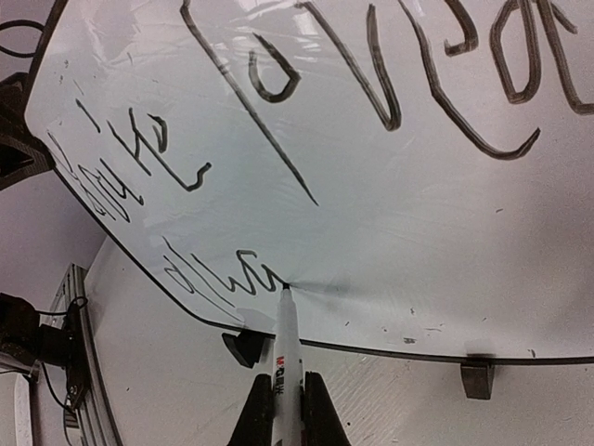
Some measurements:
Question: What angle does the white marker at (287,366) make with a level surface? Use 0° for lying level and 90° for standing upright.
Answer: 30 deg

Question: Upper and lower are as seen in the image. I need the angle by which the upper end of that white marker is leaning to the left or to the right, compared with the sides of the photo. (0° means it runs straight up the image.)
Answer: 1 deg left

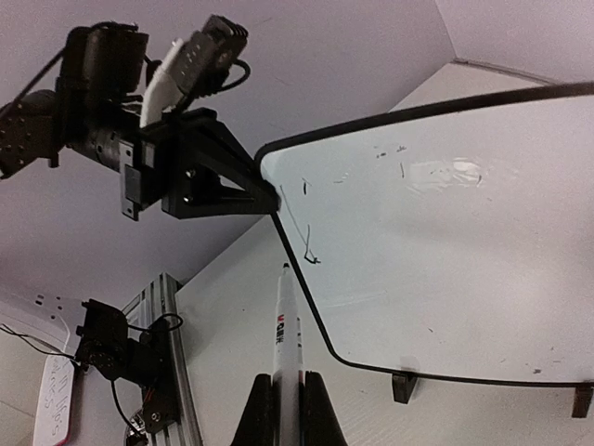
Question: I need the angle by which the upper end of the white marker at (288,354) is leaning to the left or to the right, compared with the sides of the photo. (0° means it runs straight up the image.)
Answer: 0 deg

